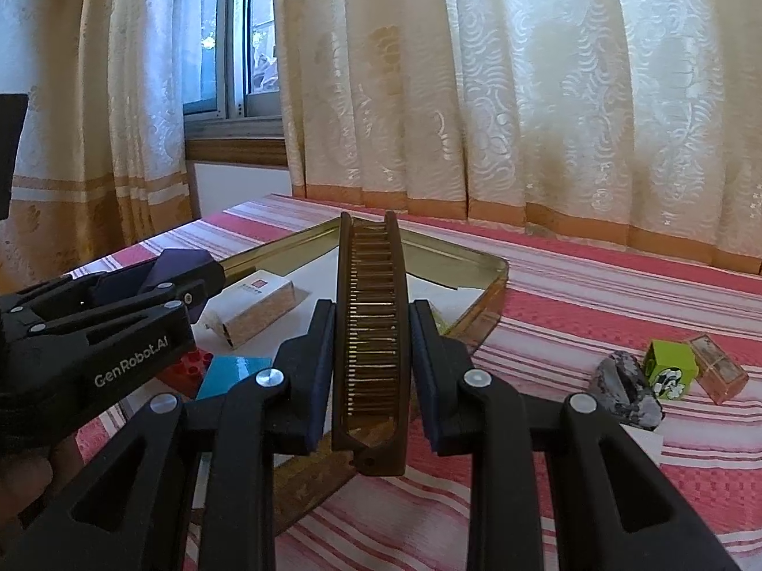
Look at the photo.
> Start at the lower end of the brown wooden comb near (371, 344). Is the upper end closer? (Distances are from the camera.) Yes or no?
no
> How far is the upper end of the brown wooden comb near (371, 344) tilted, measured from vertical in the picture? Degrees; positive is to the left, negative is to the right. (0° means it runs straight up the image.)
-1
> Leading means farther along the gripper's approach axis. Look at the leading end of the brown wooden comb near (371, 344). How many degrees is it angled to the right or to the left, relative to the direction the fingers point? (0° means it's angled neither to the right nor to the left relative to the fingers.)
right by 1°
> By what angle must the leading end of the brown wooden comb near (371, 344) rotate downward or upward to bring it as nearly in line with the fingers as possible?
turn it down by 33°
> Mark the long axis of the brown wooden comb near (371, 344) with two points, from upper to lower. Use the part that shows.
(374, 211) and (368, 475)
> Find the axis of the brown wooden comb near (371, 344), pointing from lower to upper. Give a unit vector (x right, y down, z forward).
x=0.00, y=-0.85, z=0.52
